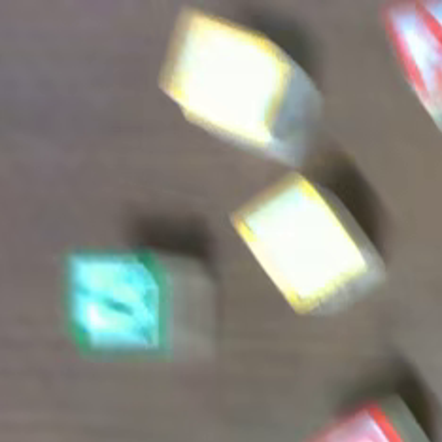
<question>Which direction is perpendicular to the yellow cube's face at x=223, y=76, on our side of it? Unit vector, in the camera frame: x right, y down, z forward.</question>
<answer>(-0.47, -0.10, -0.88)</answer>
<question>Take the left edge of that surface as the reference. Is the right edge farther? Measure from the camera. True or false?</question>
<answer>False.</answer>
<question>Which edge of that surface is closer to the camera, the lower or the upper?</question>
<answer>Lower.</answer>
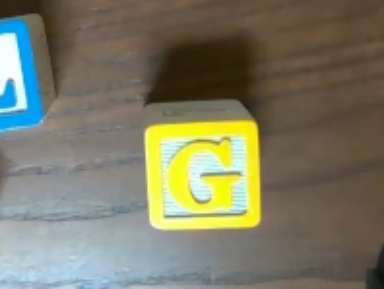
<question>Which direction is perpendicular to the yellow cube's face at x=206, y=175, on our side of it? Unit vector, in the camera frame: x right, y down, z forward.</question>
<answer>(0.07, 0.27, -0.96)</answer>
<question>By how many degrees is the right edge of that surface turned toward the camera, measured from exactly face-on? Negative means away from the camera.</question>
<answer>-5</answer>
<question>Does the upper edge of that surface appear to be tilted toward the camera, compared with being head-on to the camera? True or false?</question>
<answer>True.</answer>
